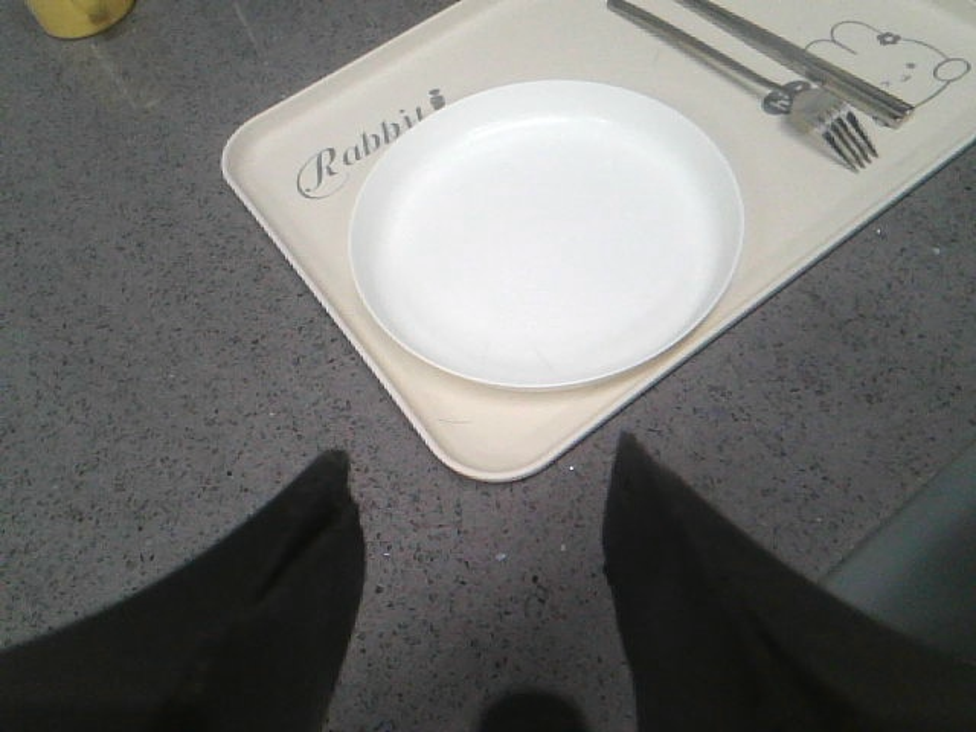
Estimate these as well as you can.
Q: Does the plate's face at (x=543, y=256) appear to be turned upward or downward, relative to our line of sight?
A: Upward.
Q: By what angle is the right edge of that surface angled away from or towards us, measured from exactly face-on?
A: Towards us by 5 degrees.
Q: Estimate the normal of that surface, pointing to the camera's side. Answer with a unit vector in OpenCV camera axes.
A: x=-0.14, y=-0.47, z=-0.87
